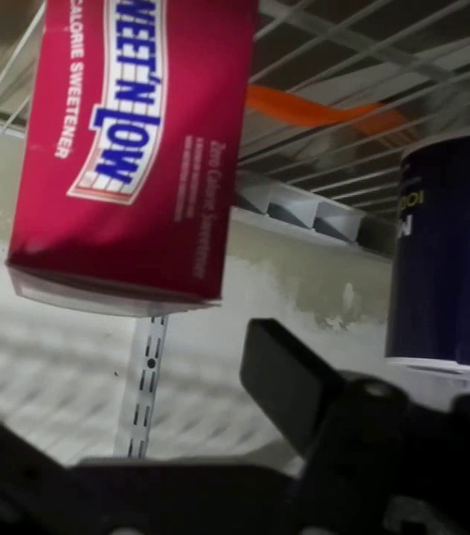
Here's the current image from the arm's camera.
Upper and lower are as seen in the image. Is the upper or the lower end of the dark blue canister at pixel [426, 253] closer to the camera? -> Lower.
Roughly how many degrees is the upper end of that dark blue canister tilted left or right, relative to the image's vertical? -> Right by 4 degrees.
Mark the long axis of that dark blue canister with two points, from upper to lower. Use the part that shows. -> [435, 133] and [417, 370]
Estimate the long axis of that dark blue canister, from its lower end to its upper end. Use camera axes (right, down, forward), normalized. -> [0.11, -0.97, 0.20]
